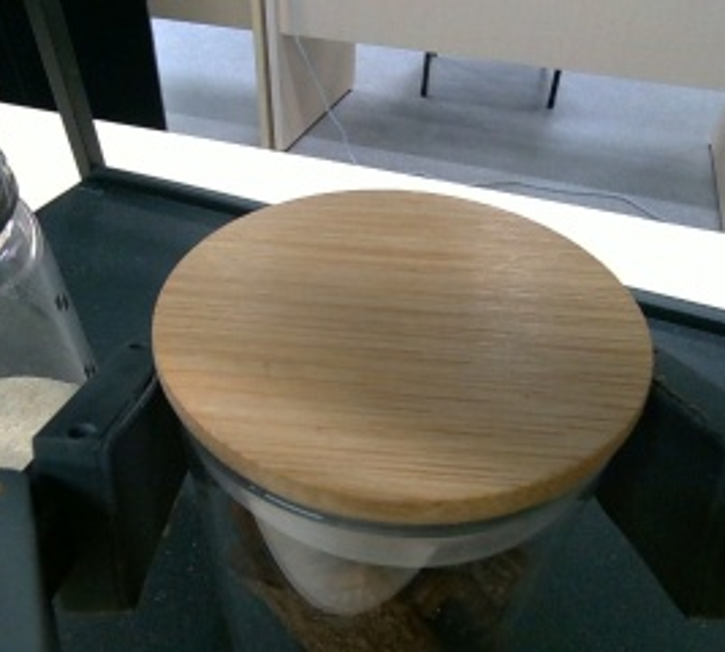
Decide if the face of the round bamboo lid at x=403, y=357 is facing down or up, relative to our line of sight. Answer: Up.
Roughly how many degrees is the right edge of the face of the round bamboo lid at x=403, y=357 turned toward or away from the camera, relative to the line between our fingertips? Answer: 0 degrees.
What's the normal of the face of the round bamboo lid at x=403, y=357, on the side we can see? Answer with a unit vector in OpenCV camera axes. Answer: [0.05, -0.70, -0.71]
